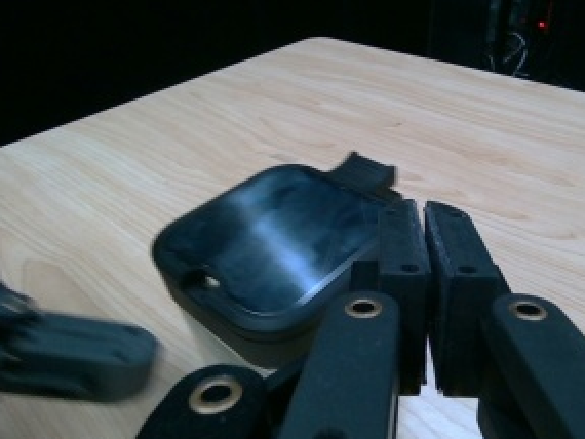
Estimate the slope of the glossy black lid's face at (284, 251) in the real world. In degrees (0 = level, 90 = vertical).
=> 4°
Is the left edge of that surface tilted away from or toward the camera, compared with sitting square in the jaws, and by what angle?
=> Away from the camera by 3°
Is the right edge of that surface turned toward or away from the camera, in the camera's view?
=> Toward the camera
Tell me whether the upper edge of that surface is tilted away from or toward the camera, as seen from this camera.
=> Away from the camera
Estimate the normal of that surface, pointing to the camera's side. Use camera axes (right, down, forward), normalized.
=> [-0.18, -0.75, -0.64]
